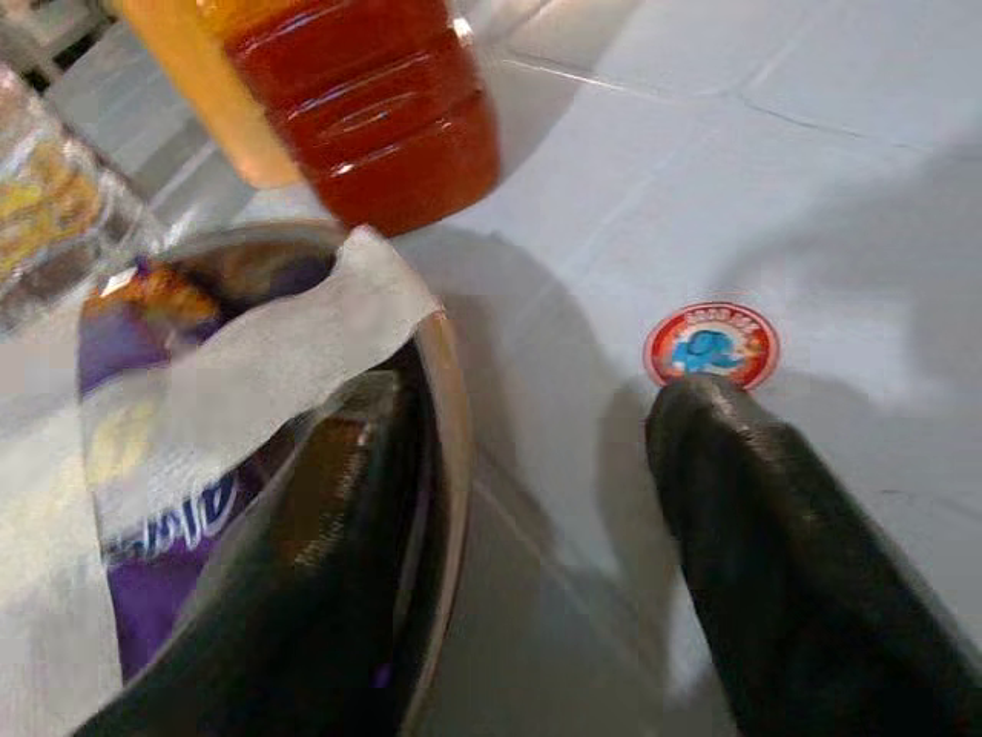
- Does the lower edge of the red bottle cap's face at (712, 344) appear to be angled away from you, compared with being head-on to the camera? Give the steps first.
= Normal (right, down, forward): x=-0.32, y=-0.65, z=-0.69
Result: Nope
